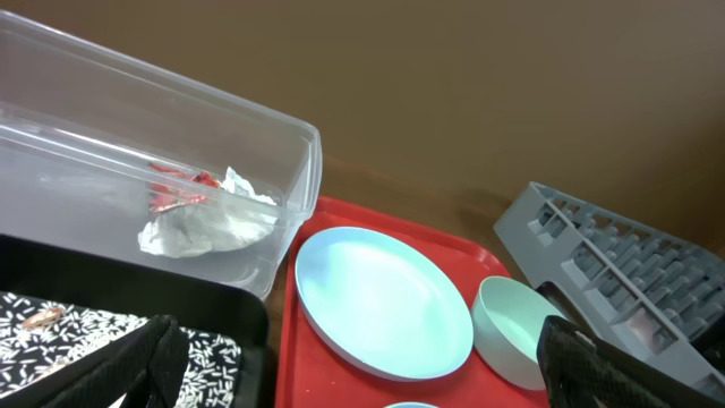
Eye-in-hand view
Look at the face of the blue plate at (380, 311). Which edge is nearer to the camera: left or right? the left edge
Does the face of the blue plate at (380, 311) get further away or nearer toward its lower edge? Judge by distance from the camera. nearer
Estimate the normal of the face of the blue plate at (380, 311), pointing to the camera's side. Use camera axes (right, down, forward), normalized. x=0.38, y=-0.80, z=-0.46
